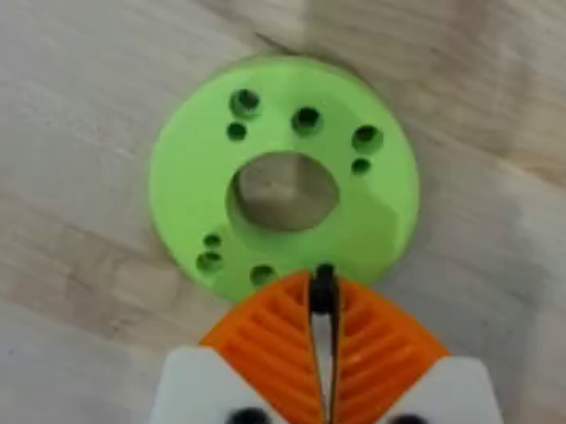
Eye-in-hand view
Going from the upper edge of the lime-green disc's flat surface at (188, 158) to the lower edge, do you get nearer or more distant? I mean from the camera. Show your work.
Normal (right, down, forward): x=-0.05, y=0.42, z=-0.91
Result: more distant

